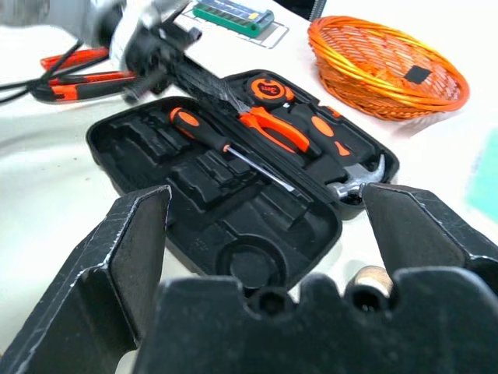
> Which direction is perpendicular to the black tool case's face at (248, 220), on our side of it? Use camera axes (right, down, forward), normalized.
(0.19, -0.64, -0.75)
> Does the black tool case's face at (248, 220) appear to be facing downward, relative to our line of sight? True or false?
false
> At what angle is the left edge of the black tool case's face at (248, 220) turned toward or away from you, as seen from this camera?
toward me by 13 deg
